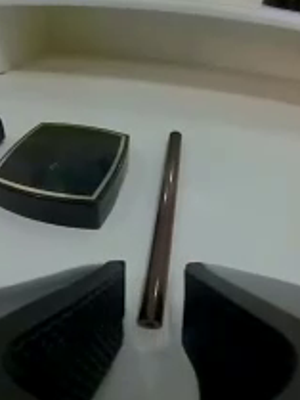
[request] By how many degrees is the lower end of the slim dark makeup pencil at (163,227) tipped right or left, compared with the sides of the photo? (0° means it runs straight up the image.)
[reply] Left by 8 degrees.
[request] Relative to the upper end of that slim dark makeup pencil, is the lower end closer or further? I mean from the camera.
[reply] Closer.
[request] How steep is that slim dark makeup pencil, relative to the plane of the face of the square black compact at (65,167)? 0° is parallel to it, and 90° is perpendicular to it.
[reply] 1 degree.
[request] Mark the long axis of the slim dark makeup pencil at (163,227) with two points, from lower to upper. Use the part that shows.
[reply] (149,328) and (176,132)
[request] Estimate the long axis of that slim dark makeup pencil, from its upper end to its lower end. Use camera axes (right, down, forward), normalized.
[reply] [-0.15, 0.73, -0.67]
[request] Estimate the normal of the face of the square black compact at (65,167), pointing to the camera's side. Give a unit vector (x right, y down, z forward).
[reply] [0.04, -0.69, -0.72]
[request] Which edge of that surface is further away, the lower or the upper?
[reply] Upper.
